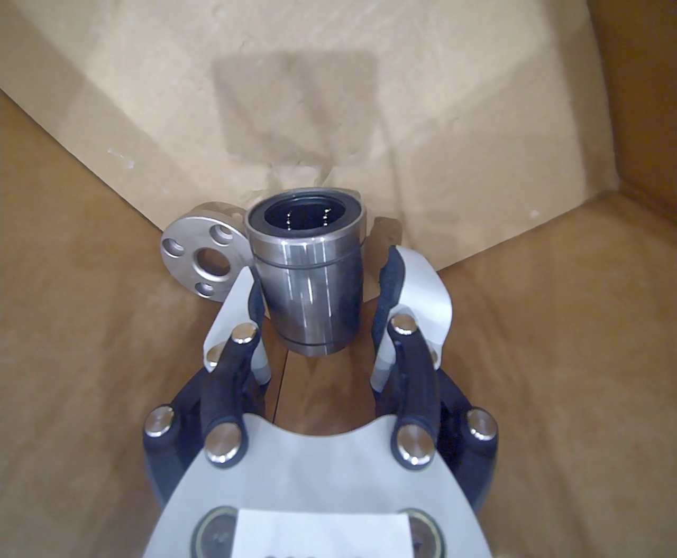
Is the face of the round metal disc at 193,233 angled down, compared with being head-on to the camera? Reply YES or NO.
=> YES
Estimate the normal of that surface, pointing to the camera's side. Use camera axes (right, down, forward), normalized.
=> (-0.05, 0.60, -0.79)
